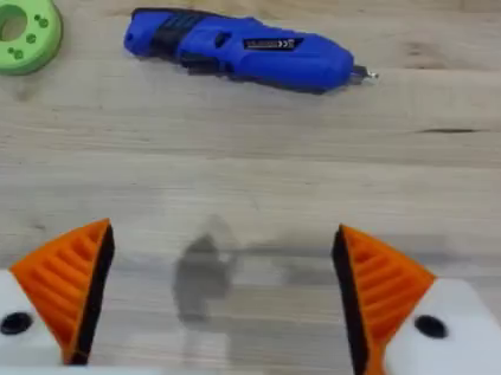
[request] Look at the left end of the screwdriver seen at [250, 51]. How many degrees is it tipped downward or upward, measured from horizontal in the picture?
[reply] Upward by 12 degrees
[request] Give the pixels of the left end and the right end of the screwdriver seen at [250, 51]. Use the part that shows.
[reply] [126, 26] and [376, 77]
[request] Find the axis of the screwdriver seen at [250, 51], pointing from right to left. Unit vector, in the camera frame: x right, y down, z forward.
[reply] (-0.97, -0.24, 0.04)
